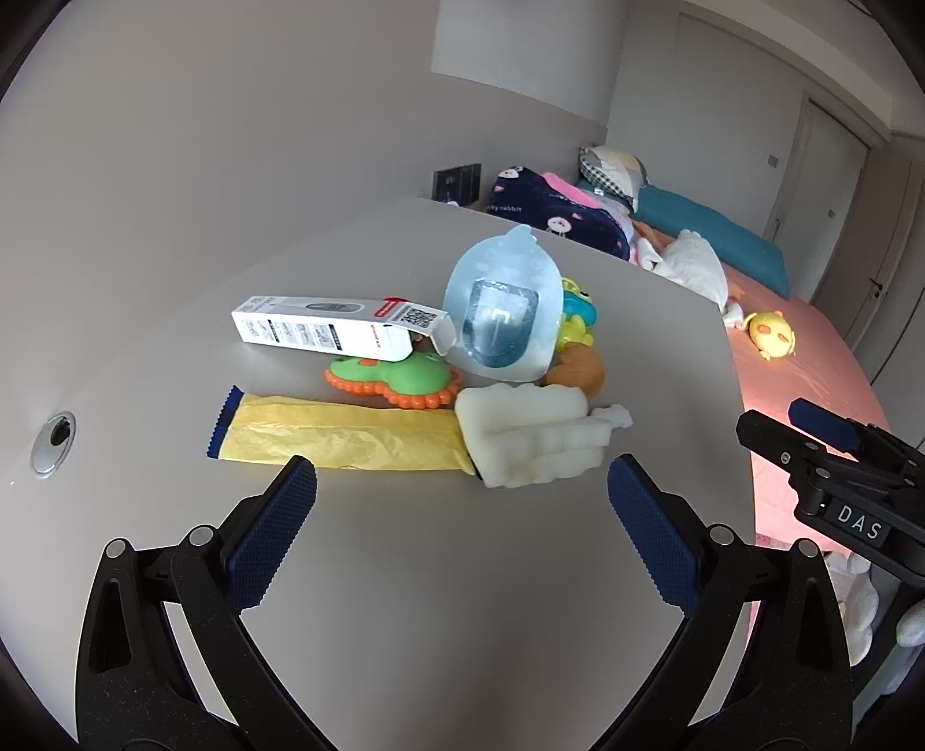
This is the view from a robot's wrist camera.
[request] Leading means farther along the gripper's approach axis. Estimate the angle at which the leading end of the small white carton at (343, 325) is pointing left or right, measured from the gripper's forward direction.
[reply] 72° left.
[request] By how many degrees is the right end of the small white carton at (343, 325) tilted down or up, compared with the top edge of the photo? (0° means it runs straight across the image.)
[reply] 2° down.
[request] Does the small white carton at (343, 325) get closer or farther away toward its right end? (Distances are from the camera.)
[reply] Closer.
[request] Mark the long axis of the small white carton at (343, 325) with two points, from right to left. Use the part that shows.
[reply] (455, 329) and (231, 323)
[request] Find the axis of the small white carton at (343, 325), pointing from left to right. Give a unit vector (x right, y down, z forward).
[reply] x=0.95, y=0.09, z=-0.30
